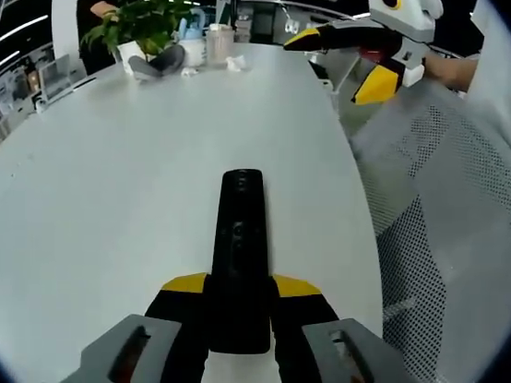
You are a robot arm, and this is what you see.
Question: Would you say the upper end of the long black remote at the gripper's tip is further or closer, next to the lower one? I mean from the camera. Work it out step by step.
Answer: Ends: upper 240,169; lower 240,353
Axis, lower to upper (right, down, forward): (-0.05, -0.75, 0.66)
Result: further

